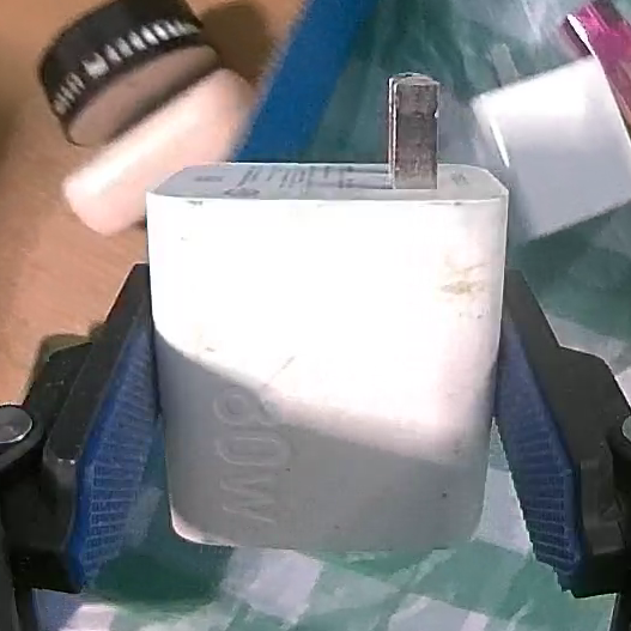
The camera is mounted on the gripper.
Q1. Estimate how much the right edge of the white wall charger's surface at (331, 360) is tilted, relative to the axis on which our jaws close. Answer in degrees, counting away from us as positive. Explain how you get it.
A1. Normal (right, down, forward): (-0.05, 0.32, -0.94)
Line between the fingertips: (1.00, 0.00, -0.01)
Result: -2

